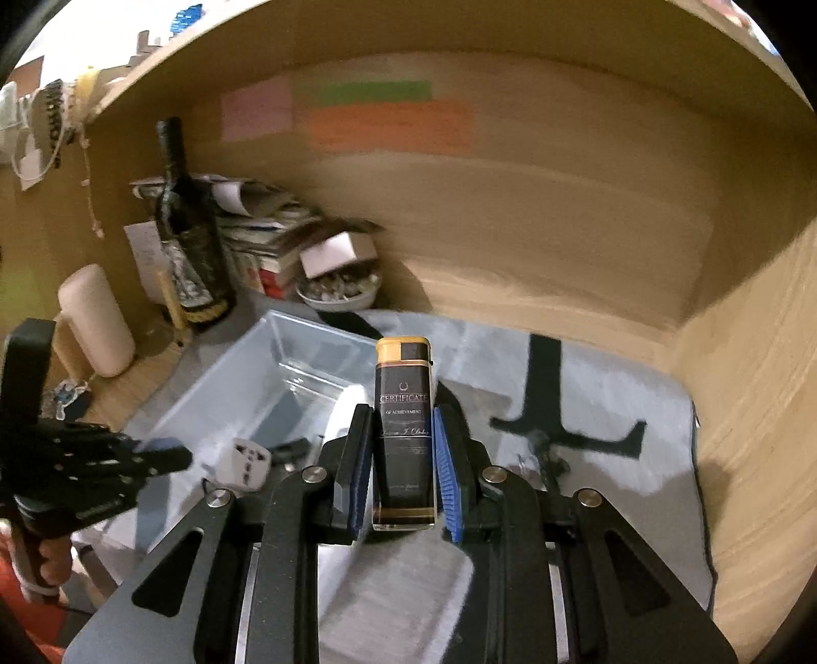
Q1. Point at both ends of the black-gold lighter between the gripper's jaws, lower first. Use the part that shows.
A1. column 405, row 530 and column 403, row 336

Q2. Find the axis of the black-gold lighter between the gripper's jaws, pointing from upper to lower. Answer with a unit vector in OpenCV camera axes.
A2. x=0.02, y=0.90, z=-0.43

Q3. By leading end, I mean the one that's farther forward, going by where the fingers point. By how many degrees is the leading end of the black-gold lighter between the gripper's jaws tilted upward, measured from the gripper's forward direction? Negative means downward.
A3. 51

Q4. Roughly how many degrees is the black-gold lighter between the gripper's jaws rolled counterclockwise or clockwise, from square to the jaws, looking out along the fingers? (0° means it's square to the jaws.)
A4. counterclockwise by 1 deg

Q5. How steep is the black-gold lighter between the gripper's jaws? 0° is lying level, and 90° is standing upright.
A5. 26 deg

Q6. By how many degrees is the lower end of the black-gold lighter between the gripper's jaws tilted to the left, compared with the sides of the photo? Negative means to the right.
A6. -1

